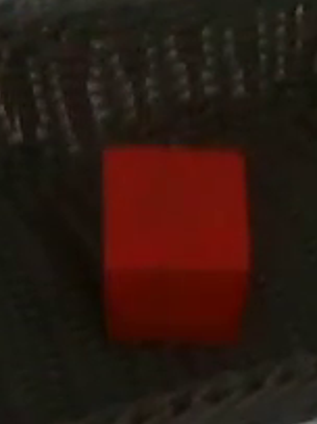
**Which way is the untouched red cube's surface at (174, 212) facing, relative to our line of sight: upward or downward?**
Up

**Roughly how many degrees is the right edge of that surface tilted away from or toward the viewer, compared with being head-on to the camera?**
2 degrees away

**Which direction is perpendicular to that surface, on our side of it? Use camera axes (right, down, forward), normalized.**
[0.02, -0.60, -0.80]

